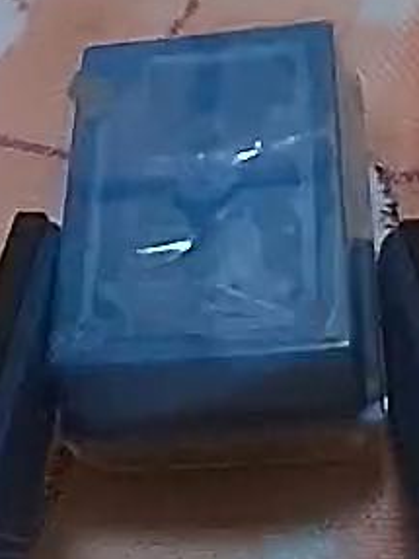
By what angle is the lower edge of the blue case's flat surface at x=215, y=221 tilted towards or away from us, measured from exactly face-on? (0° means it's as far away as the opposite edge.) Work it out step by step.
Normal (right, down, forward): [-0.16, -0.53, -0.83]
Result: 35 degrees towards
